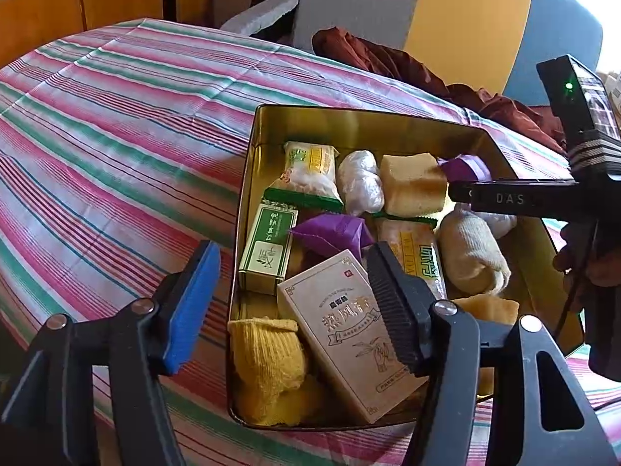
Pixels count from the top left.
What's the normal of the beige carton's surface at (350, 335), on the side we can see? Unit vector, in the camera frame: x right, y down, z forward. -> x=0.10, y=-0.55, z=-0.83
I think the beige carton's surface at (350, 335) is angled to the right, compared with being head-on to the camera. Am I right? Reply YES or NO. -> YES
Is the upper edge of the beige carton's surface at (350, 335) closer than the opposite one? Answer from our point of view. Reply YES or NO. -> NO
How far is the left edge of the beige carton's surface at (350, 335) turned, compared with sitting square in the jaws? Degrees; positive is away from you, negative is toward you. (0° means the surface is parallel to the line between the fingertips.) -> -3
